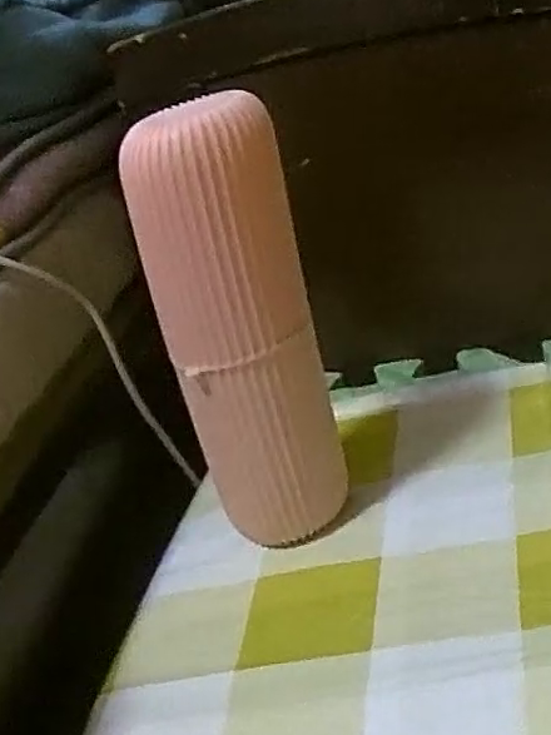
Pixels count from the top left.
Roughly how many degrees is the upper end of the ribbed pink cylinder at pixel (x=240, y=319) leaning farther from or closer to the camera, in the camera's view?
Closer by 23 deg

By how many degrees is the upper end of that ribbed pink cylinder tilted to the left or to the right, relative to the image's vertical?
Left by 13 deg

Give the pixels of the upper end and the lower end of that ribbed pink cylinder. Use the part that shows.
(x=197, y=98) and (x=299, y=540)

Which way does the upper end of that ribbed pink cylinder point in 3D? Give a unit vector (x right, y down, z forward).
x=-0.24, y=-0.88, z=-0.42

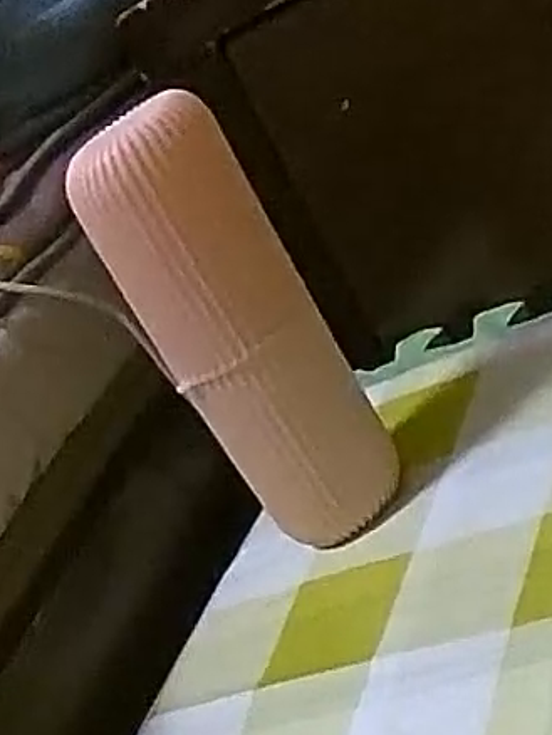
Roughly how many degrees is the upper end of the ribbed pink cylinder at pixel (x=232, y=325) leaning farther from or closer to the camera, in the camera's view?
Closer by 20 deg

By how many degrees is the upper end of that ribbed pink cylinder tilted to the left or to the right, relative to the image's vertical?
Left by 31 deg

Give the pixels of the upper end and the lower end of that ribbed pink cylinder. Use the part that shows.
(x=115, y=119) and (x=361, y=529)

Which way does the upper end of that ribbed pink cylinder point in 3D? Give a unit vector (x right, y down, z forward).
x=-0.51, y=-0.78, z=-0.37

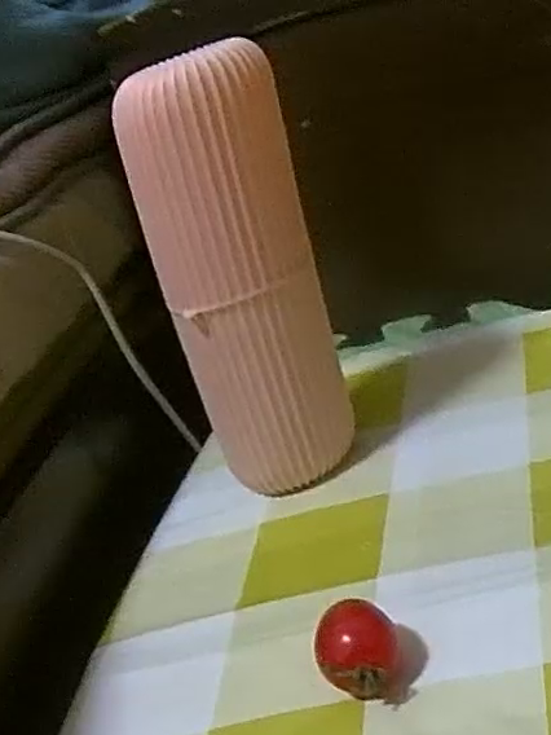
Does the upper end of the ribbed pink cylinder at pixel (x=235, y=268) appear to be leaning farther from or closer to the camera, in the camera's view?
Closer

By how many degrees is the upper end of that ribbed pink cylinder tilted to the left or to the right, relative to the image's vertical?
Left by 13 deg

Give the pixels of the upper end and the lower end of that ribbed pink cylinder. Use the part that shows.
(x=193, y=49) and (x=293, y=489)

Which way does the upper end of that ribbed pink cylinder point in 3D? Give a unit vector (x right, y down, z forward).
x=-0.26, y=-0.88, z=-0.39

